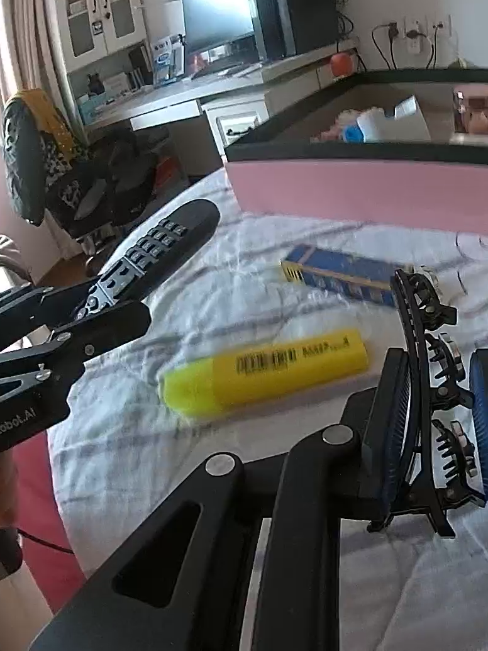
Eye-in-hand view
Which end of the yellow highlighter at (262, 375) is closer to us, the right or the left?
right
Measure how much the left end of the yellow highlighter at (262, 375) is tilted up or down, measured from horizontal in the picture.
14 degrees down
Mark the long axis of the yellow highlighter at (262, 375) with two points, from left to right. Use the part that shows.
(159, 400) and (367, 346)
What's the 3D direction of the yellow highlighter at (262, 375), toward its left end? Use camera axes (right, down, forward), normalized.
[-0.94, 0.26, 0.23]
